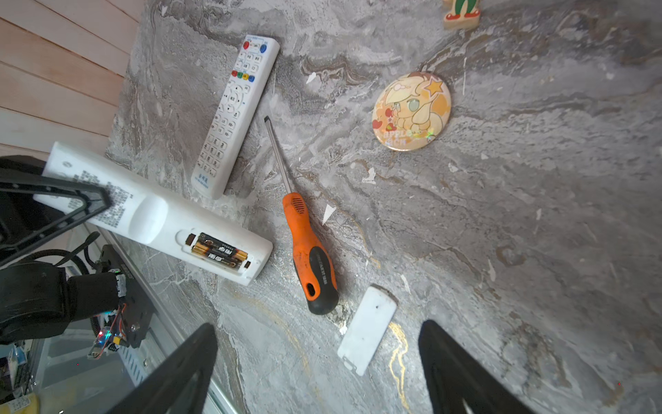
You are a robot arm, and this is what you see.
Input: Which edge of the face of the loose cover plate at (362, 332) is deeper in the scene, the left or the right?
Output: left
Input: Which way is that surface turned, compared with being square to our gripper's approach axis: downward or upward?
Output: up
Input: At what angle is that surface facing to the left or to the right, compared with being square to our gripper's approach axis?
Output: left by 36 deg
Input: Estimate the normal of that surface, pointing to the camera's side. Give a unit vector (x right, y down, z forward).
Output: [-0.48, 0.02, -0.88]
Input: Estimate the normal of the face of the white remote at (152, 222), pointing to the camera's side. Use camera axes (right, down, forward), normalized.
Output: [0.31, 0.28, -0.91]
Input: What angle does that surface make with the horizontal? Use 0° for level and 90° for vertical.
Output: 49 deg
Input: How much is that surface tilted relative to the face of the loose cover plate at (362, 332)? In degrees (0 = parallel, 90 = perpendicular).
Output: 49 deg
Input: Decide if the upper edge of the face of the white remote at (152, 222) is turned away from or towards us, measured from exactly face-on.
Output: towards
